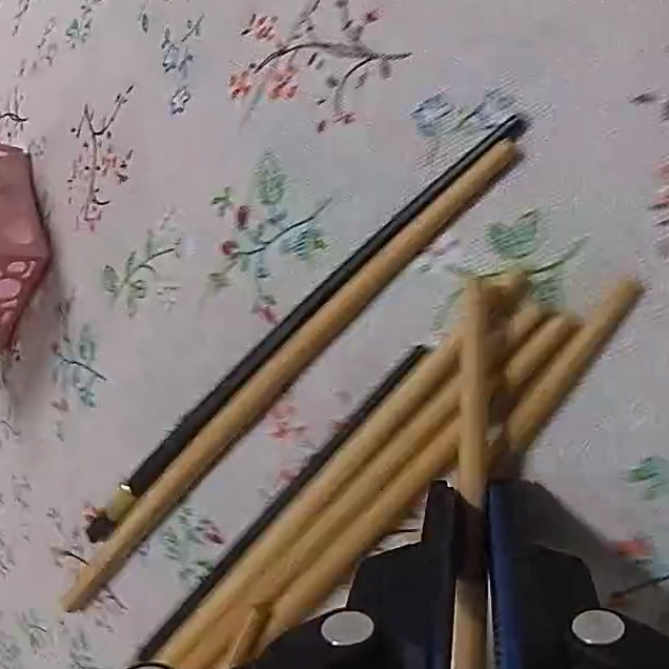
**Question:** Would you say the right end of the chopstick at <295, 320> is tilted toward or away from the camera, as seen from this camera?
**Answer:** toward the camera

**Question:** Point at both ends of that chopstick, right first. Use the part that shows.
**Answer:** <519, 115> and <89, 538>

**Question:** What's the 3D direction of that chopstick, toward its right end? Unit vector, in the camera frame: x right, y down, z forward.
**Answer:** x=0.66, y=-0.60, z=-0.46

